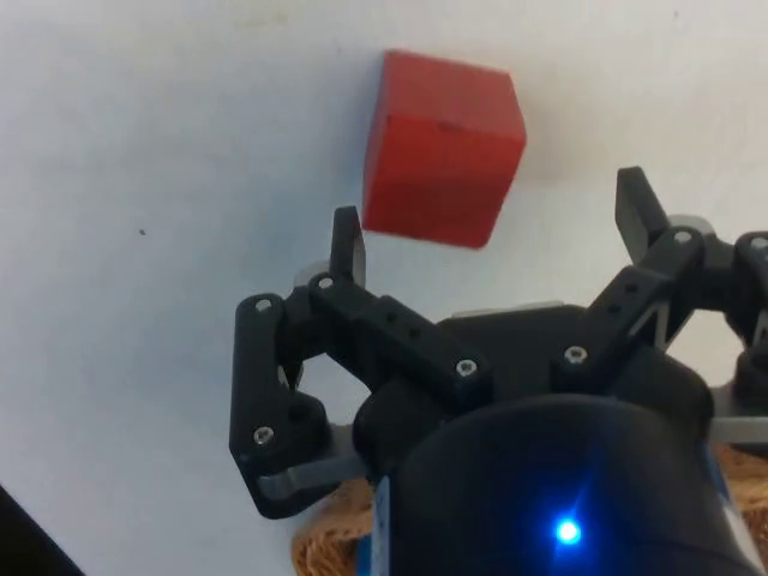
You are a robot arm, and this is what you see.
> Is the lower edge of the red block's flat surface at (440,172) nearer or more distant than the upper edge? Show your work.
Normal (right, down, forward): x=0.00, y=0.67, z=-0.74
Result: more distant
